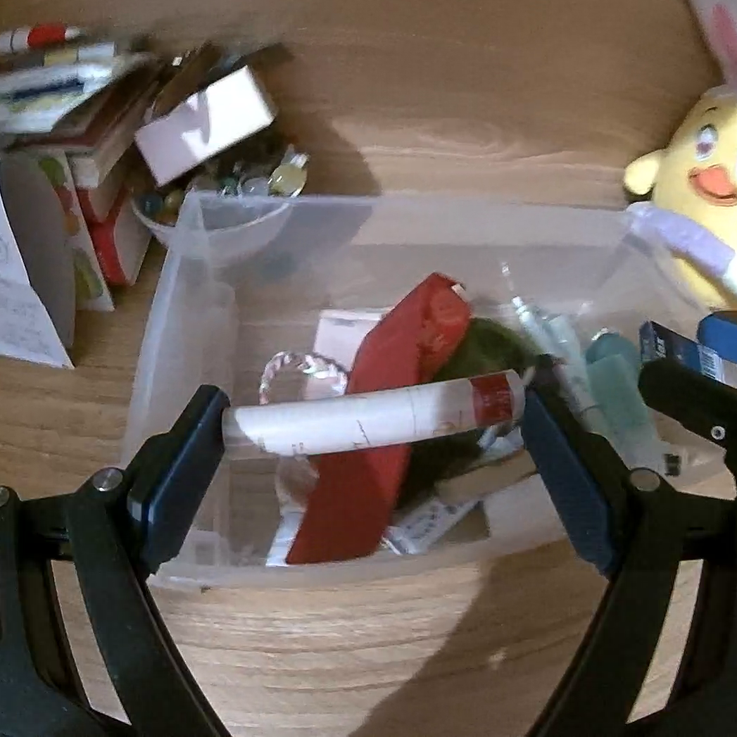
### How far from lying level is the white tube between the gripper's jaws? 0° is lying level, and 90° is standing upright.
5 deg

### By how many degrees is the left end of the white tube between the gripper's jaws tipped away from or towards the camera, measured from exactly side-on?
6 deg towards

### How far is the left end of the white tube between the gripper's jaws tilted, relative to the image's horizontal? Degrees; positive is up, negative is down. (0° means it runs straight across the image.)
-8

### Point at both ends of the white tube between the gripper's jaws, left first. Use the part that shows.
(223, 435) and (524, 393)

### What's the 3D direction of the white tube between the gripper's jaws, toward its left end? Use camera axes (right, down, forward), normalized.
[-0.99, 0.13, -0.09]

